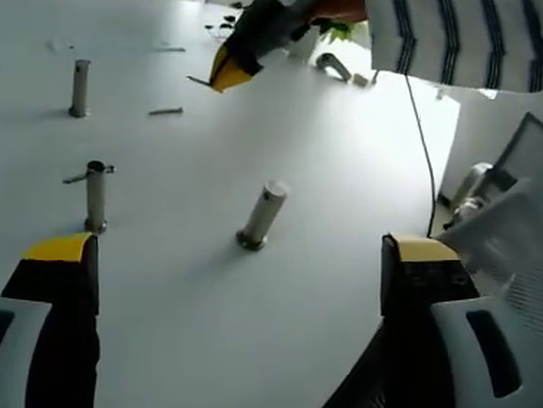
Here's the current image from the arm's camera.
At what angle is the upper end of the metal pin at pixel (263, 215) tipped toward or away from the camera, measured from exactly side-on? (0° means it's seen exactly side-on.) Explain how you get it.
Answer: Ends: upper (279, 182); lower (246, 248)
Axis, lower to upper (right, down, forward): [0.33, -0.70, -0.64]
Result: toward by 43°
